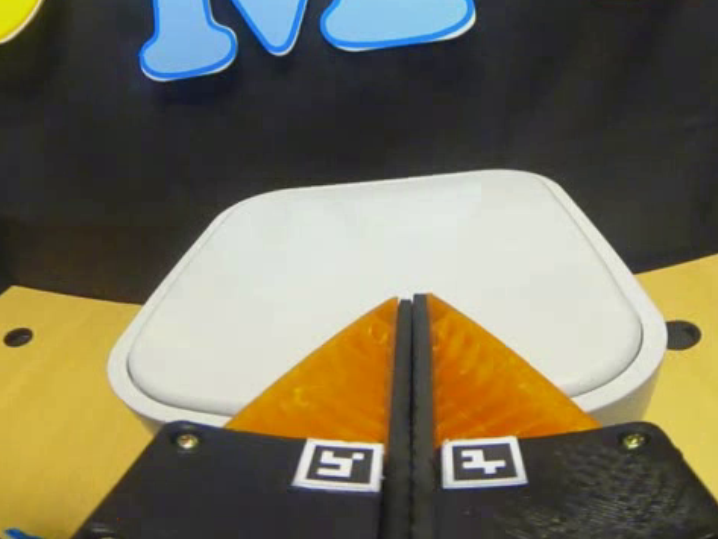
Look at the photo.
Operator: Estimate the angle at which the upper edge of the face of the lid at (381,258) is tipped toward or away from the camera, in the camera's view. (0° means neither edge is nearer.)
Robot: Away by 57 degrees
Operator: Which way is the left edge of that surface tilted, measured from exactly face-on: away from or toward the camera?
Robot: Away
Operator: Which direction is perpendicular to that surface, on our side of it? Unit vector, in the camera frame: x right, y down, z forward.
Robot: [-0.12, -0.83, -0.55]
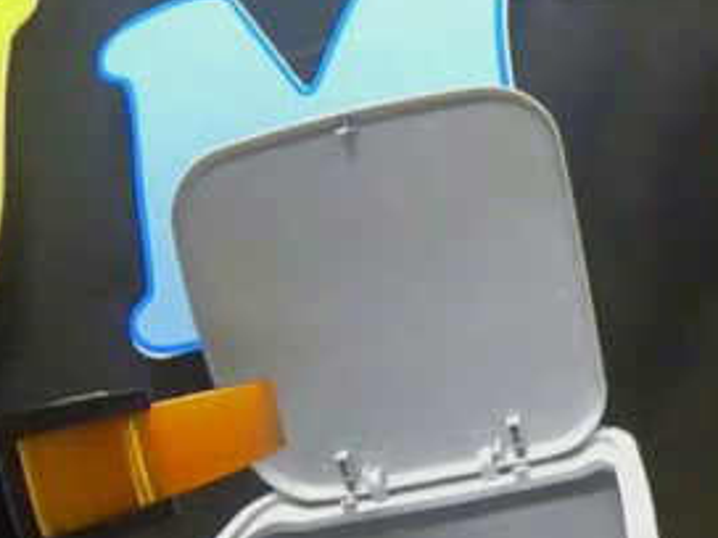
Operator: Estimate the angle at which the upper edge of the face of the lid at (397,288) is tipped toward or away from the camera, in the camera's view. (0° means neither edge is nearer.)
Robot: Toward by 12 degrees
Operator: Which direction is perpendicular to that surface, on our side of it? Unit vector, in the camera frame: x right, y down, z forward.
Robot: [-0.28, 0.17, -0.95]
